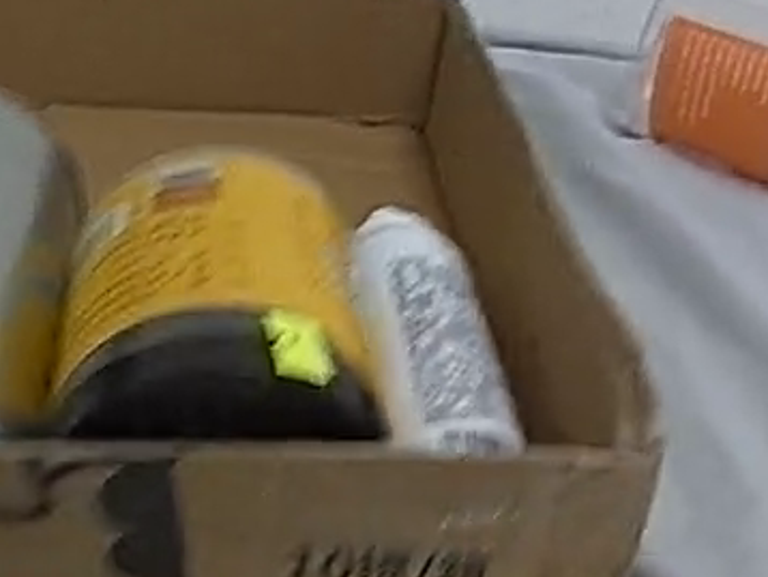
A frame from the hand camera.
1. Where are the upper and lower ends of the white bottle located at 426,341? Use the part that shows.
370,214 and 479,470
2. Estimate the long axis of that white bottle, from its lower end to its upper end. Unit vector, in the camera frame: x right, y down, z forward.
[-0.23, -0.55, 0.80]
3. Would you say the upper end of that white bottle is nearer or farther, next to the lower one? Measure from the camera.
farther
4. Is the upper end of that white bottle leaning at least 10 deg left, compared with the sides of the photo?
yep
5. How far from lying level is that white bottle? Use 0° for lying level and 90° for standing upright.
2 deg
